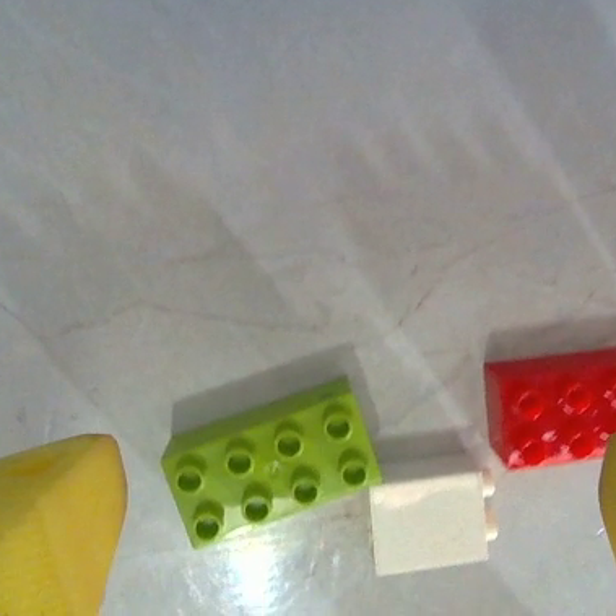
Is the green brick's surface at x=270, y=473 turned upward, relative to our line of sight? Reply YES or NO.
NO
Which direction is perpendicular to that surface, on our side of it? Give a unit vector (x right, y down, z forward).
x=0.02, y=0.18, z=-0.98
